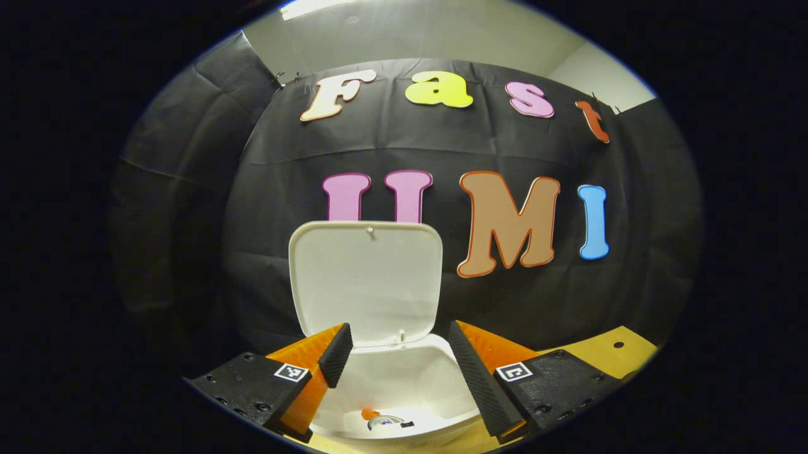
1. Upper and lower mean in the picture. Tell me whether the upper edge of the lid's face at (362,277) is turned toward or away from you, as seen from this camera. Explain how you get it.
Normal (right, down, forward): (0.30, 0.10, -0.95)
Result: toward me
